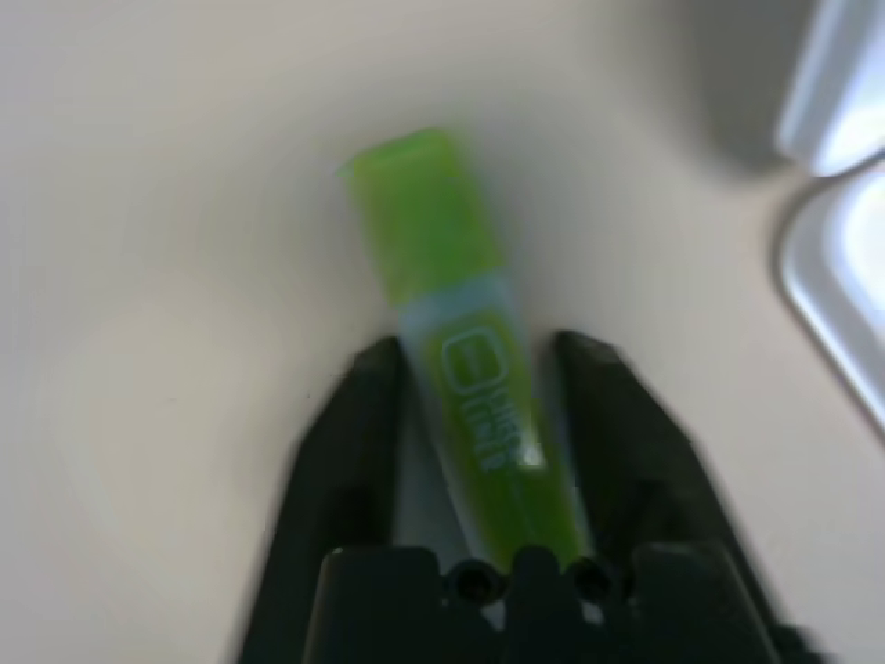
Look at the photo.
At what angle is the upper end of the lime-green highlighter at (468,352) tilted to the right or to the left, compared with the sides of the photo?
17° to the left

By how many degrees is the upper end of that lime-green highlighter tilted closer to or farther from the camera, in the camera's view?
3° farther from the camera

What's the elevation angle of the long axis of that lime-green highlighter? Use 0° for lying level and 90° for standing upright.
0°

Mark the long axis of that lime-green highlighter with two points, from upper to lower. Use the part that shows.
(402,138) and (537,574)

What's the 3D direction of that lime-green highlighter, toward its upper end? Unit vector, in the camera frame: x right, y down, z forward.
(-0.29, -0.95, 0.09)

